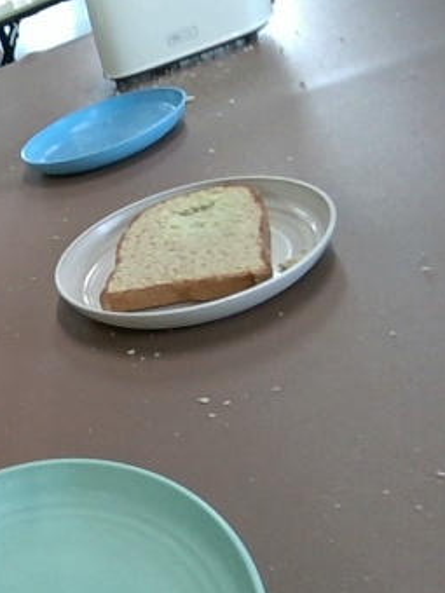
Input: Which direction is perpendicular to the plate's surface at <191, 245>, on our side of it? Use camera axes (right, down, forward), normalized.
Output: (-0.20, -0.82, -0.54)
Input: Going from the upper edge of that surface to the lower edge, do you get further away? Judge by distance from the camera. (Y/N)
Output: N
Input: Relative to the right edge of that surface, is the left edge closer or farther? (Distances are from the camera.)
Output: Farther
